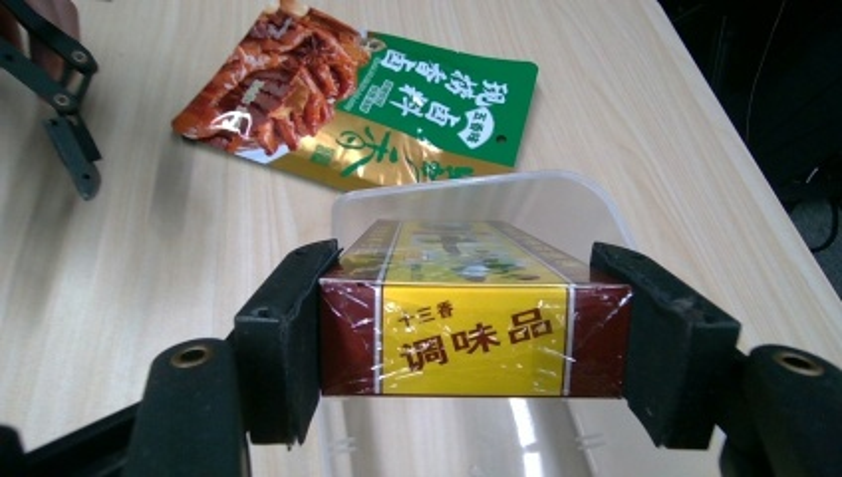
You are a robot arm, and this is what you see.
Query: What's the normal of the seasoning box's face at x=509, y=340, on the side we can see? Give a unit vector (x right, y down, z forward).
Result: (0.05, 0.16, -0.99)
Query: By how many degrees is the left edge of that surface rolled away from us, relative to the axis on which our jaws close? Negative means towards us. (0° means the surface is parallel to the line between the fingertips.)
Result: -3
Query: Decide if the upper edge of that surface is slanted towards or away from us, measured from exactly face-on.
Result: towards
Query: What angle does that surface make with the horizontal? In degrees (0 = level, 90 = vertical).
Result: 38 degrees
